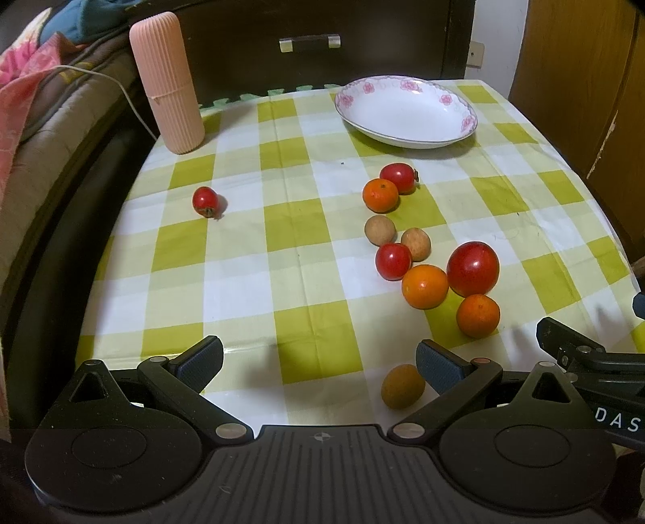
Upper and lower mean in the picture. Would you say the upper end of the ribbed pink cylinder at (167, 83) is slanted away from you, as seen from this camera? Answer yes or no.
No
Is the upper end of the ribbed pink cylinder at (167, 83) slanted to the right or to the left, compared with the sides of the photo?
To the left
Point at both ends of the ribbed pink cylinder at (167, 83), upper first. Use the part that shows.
(154, 15) and (185, 152)
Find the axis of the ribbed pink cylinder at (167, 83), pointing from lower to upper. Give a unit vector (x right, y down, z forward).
x=0.05, y=-0.57, z=-0.82
